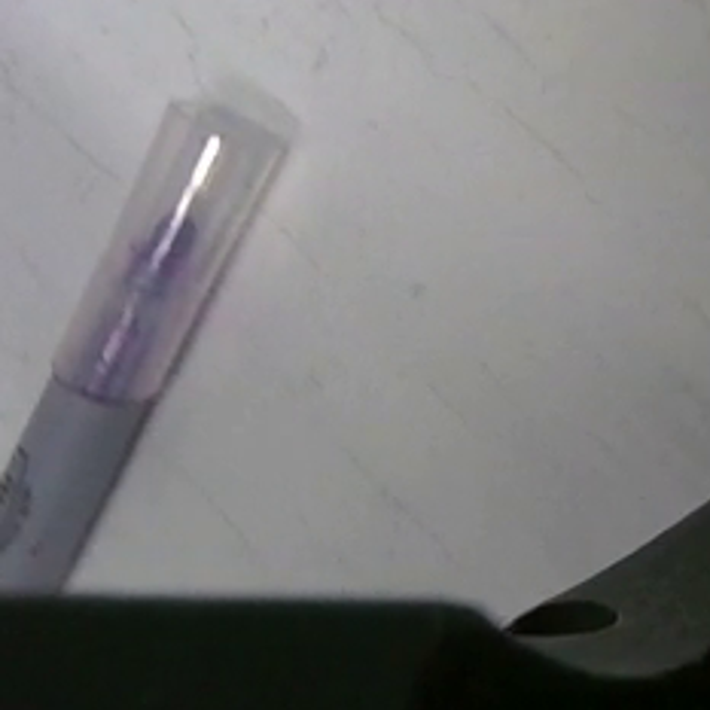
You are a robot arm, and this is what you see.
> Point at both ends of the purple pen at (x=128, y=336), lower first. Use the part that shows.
(x=5, y=590) and (x=237, y=109)
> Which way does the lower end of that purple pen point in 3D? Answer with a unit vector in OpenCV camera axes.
[-0.38, 0.86, 0.34]
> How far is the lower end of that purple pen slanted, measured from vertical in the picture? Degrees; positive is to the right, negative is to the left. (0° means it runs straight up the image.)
-26
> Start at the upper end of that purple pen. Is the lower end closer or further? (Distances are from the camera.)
Further.
